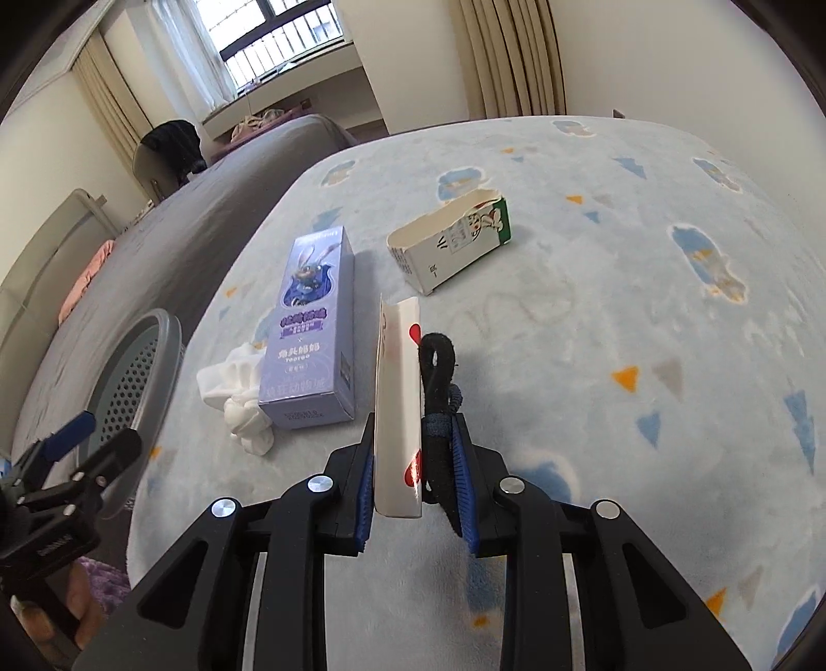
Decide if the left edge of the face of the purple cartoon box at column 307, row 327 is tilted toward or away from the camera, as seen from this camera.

away from the camera

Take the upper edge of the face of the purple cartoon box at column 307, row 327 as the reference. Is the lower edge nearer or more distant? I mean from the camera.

nearer

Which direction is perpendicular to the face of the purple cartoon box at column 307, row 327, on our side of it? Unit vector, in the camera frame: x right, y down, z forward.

x=-0.15, y=-0.62, z=-0.77

